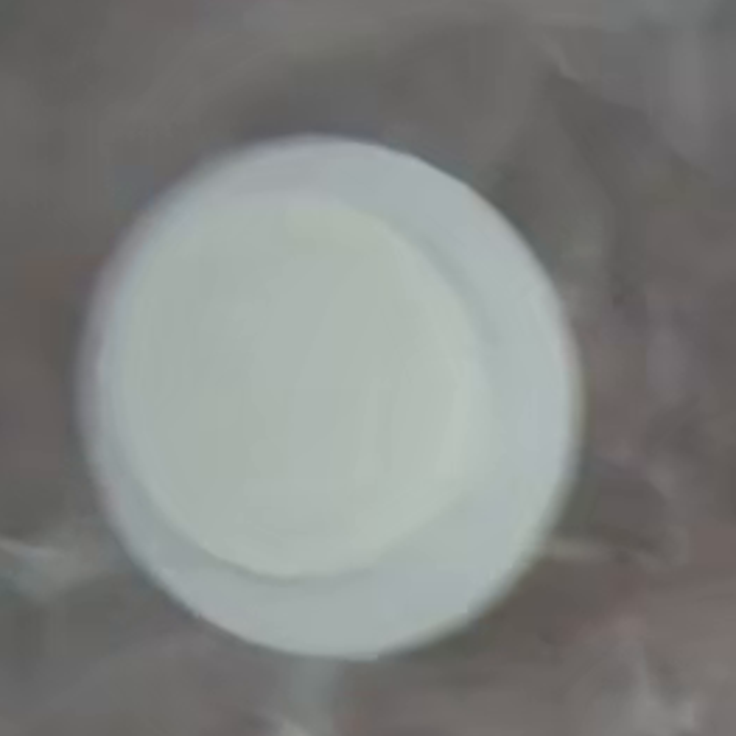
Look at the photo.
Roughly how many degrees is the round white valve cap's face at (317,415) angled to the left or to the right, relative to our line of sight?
left by 25°
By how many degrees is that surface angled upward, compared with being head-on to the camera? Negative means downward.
23
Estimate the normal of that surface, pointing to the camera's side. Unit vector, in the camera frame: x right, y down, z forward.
x=-0.37, y=-0.39, z=-0.84
